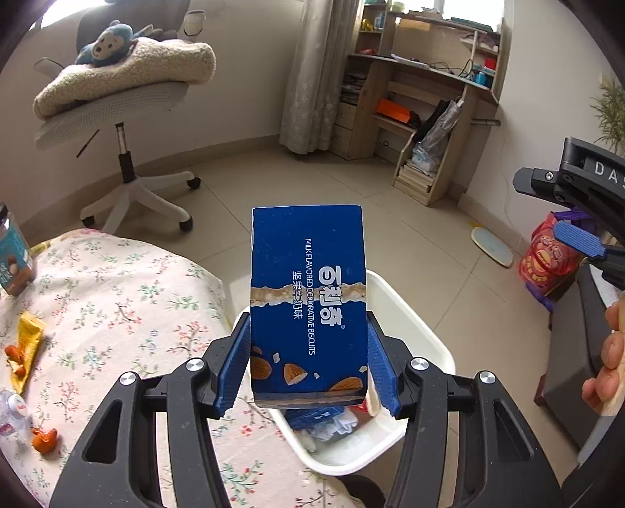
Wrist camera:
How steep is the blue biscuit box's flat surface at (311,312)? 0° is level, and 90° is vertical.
36 deg
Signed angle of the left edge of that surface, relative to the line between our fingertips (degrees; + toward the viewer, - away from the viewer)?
-1
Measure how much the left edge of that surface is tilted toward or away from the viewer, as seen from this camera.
1 deg toward the viewer
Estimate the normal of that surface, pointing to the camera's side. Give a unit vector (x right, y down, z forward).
[0.01, -0.20, -0.98]
